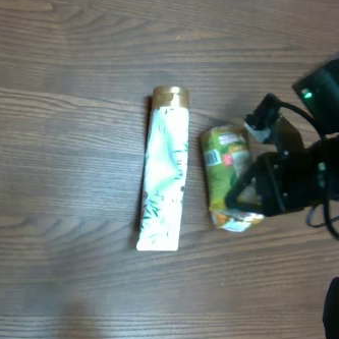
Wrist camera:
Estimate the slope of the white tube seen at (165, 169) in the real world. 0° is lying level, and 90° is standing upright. 2°
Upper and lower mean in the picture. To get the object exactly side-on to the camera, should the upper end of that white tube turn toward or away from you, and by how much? turn it toward me by 6°
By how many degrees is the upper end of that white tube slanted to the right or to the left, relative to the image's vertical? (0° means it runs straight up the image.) right by 6°
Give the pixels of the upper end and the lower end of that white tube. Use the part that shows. (173, 86) and (157, 252)
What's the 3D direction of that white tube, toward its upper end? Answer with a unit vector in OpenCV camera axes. (0.10, -0.99, 0.10)
